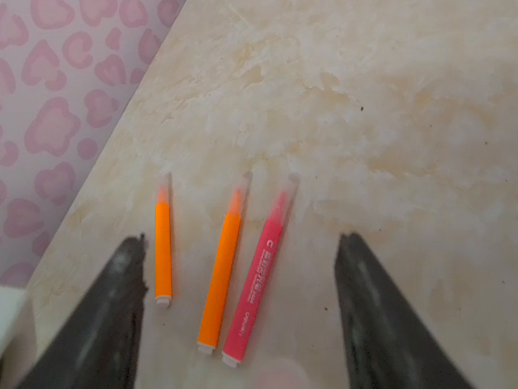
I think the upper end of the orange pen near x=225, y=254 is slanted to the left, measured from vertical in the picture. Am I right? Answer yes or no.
no
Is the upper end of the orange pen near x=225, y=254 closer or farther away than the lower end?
farther away
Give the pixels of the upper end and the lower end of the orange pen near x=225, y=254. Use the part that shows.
x=243, y=171 and x=204, y=353
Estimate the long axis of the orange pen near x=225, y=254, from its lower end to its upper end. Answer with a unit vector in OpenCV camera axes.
(0.20, -0.91, 0.37)
